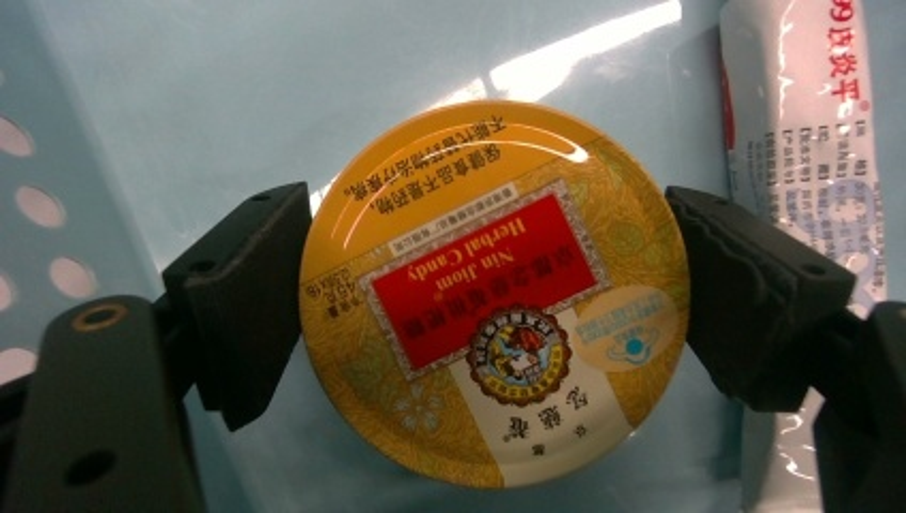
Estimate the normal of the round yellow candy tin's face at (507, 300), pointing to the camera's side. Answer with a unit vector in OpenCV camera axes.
(-0.06, 0.06, -1.00)
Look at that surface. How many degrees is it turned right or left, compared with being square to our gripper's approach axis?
3 deg left.
